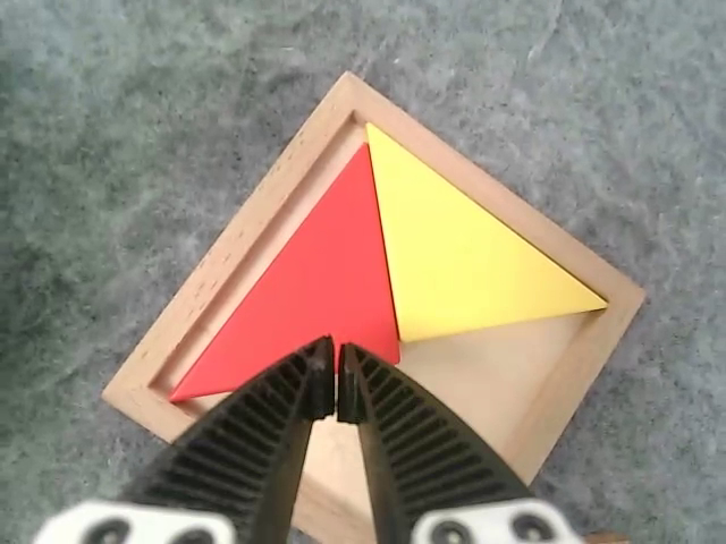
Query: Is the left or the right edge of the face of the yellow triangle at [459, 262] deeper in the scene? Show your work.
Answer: Normal (right, down, forward): [0.14, -0.06, -0.99]
Result: Right.
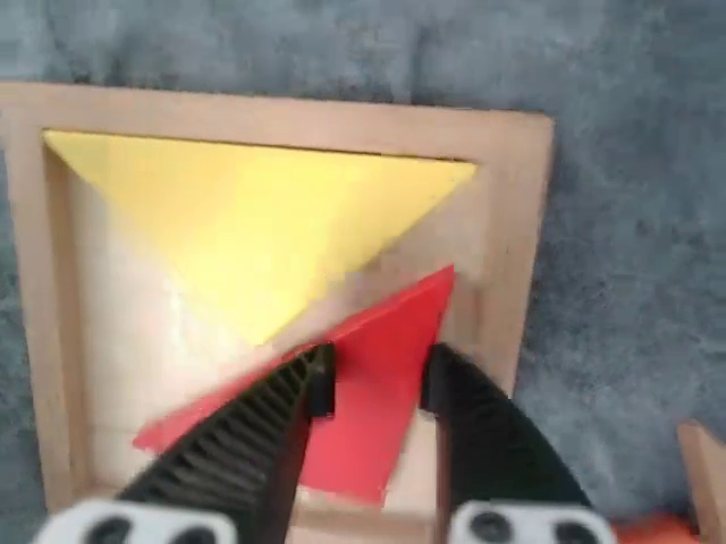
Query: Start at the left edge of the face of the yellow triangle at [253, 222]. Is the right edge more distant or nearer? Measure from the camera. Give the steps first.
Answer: Normal (right, down, forward): [-0.10, 0.32, -0.94]
Result: Nearer.
